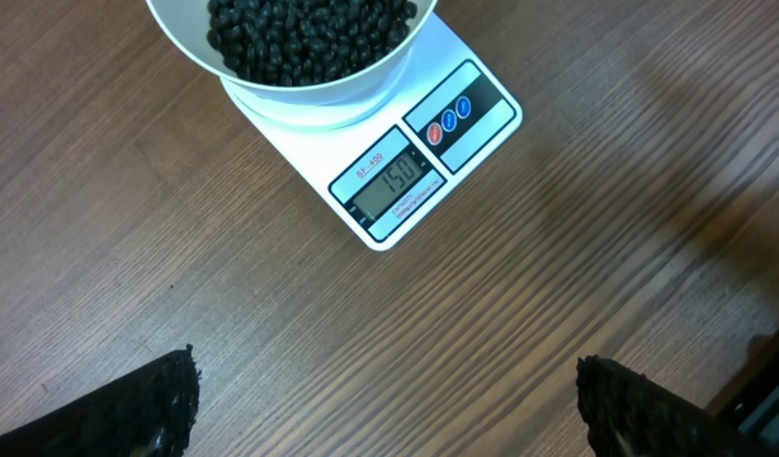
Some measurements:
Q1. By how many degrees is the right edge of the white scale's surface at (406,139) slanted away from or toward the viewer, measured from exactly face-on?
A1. 6 degrees away from the viewer

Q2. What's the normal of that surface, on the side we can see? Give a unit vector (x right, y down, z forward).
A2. (0.07, 0.00, -1.00)

